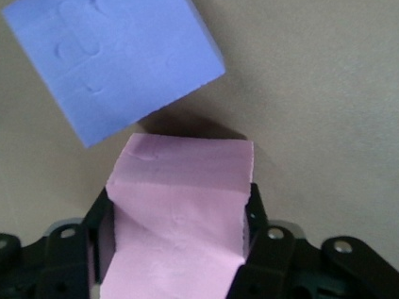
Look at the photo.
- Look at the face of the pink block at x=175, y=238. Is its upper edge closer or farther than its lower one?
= closer
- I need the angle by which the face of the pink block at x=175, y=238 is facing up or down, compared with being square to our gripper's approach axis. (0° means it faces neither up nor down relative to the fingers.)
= down by 5 deg
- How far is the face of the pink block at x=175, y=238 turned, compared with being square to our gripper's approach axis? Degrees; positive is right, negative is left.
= -3
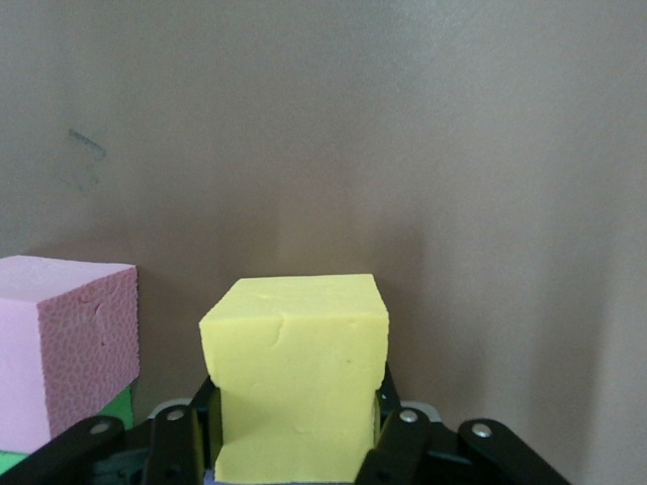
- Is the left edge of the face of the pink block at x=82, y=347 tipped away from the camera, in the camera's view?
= no
